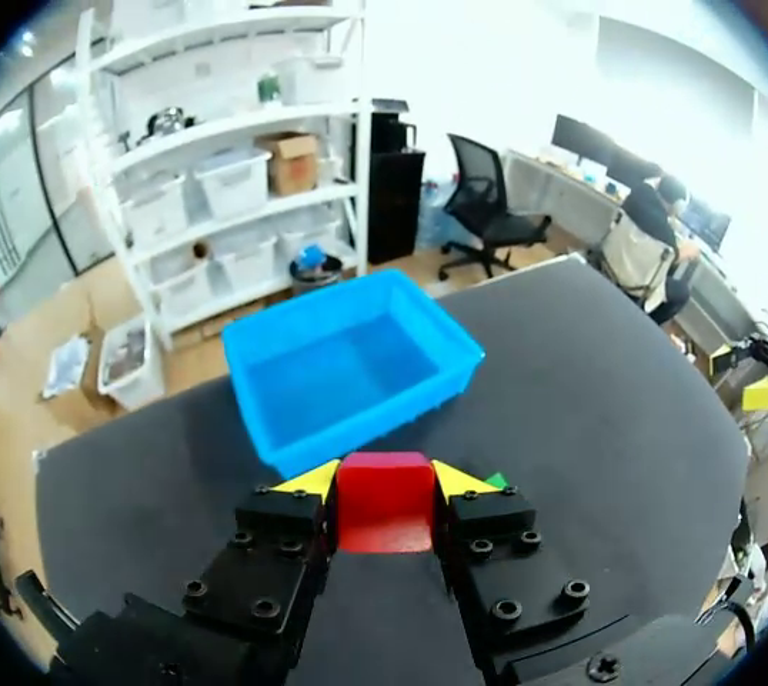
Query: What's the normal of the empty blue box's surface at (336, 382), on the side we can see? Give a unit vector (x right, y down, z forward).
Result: (0.07, -0.66, -0.75)
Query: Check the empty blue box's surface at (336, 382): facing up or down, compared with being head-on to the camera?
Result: up
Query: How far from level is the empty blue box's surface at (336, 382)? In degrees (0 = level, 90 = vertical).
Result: 2 degrees
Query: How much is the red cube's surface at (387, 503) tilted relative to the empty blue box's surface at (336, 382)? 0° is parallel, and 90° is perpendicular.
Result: 26 degrees
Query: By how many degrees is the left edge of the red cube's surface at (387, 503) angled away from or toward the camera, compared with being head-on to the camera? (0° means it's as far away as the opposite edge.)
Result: toward by 2 degrees
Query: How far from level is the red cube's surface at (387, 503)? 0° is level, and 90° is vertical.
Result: 27 degrees
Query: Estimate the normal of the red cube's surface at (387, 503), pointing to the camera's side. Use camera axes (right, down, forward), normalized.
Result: (0.01, -0.27, -0.96)
